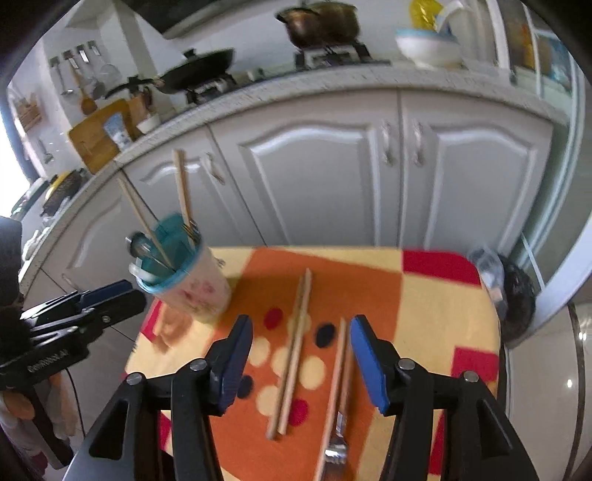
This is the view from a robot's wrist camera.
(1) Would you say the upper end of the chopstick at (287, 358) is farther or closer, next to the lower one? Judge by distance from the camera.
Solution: Farther.
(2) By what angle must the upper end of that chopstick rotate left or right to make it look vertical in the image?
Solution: Turn it left by 11°.
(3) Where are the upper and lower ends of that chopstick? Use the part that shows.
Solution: (302, 275) and (271, 440)
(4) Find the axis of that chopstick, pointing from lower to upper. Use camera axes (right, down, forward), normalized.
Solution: (0.17, -0.72, 0.67)
